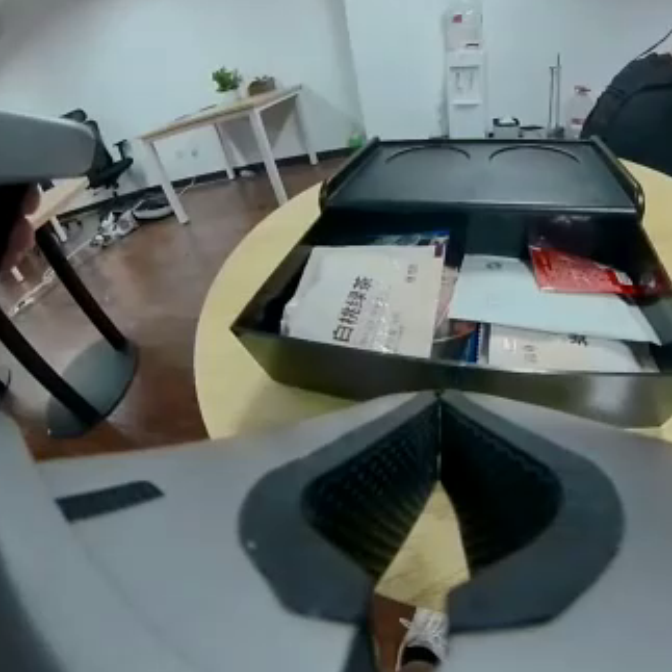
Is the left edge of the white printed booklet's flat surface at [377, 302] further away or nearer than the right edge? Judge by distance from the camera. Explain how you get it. Normal (right, down, forward): (-0.26, -0.48, -0.84)
Result: further away
